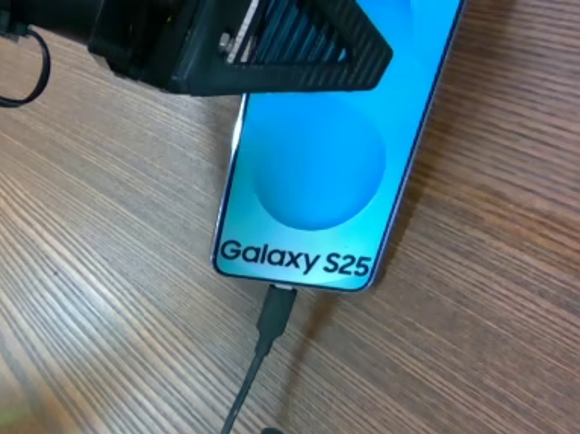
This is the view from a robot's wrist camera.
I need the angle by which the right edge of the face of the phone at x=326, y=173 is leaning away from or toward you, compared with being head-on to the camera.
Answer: 17° away from me
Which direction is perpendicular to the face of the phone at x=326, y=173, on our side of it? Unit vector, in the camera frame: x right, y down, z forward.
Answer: [0.23, 0.20, -0.95]
